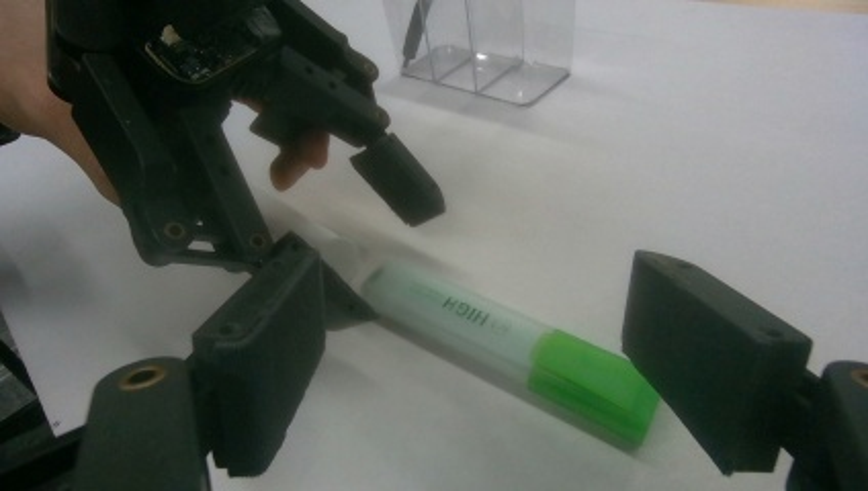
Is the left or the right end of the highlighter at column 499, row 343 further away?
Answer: left
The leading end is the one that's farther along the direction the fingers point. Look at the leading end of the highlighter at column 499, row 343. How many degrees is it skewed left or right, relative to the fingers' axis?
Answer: left by 53 degrees
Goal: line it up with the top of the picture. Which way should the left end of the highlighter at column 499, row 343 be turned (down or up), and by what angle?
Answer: turn it down by 28 degrees
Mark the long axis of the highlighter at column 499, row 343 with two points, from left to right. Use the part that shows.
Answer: column 368, row 274 and column 652, row 424
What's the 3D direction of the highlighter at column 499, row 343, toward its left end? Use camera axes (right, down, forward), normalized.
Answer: [-0.79, -0.35, 0.50]
